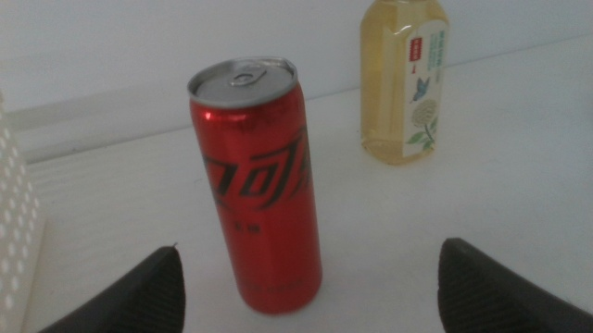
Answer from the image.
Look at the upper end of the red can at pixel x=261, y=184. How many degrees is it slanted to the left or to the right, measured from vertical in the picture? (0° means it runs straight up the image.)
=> left by 10 deg
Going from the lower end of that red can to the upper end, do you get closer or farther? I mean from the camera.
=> closer
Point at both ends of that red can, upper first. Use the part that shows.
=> x=239, y=58 and x=283, y=312
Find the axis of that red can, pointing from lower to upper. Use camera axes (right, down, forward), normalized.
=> x=-0.09, y=-0.81, z=-0.57
